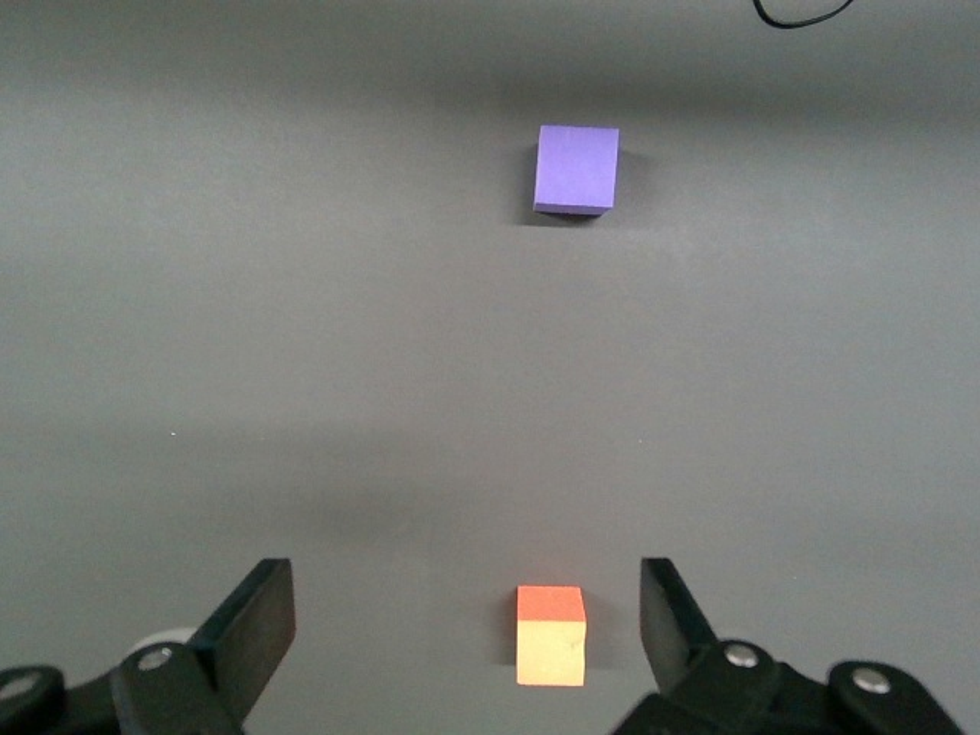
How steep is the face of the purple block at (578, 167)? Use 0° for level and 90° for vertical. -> 3°
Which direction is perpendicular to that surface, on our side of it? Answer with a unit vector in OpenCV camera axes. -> x=-0.10, y=0.16, z=-0.98
